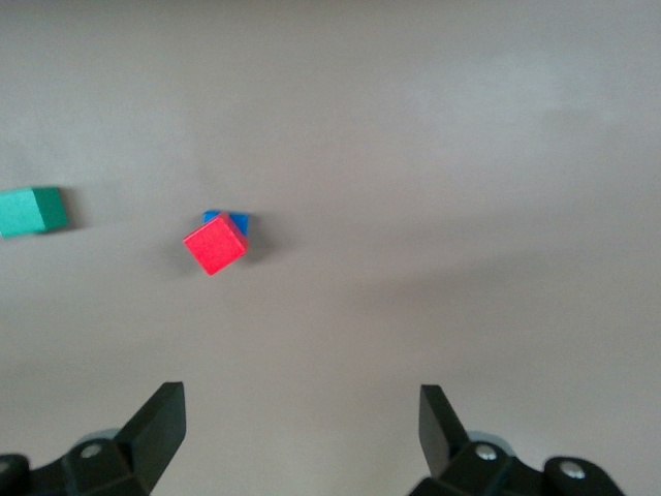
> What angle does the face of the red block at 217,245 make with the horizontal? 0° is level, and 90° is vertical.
3 degrees.
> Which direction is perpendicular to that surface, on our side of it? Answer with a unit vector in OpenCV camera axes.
(0.09, 0.13, -0.99)
